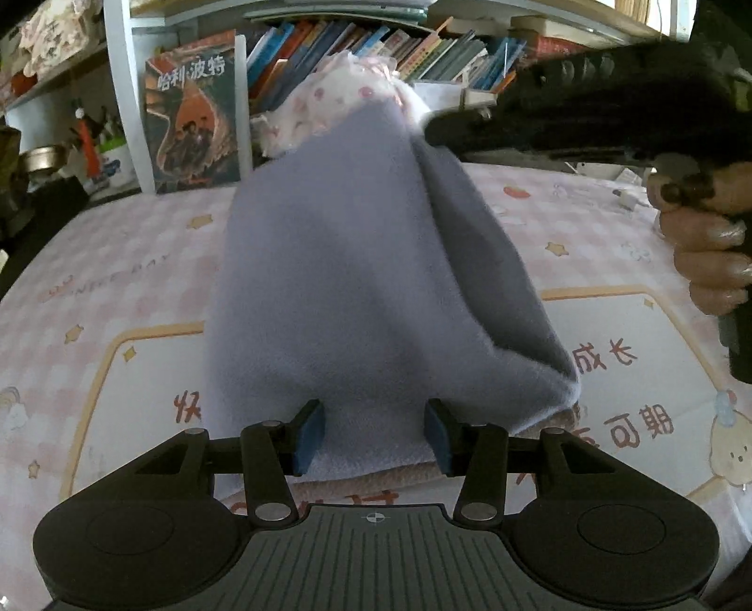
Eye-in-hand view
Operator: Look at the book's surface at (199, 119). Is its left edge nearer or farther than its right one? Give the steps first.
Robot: Normal (right, down, forward): (-0.12, 0.49, -0.87)
Result: farther
